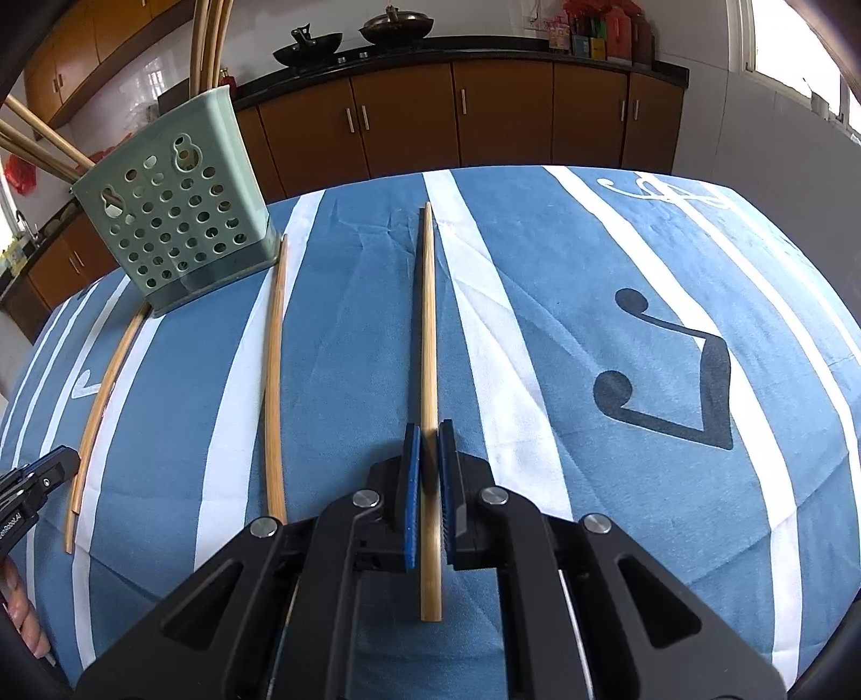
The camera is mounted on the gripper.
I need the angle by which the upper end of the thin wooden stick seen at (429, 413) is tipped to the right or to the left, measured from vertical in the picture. 0 deg
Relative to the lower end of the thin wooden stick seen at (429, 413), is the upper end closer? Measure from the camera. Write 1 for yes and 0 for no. 0
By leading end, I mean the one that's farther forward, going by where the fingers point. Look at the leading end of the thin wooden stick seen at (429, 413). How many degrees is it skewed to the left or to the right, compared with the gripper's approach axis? 1 deg to the left
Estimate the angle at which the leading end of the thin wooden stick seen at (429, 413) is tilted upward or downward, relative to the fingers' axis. 36 deg upward
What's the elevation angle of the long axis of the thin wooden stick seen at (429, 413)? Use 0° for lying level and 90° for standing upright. 0 deg
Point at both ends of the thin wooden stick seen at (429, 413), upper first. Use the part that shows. (428, 202) and (431, 621)
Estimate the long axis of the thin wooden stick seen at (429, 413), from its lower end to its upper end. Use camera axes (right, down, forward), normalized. x=-0.01, y=-0.78, z=0.63
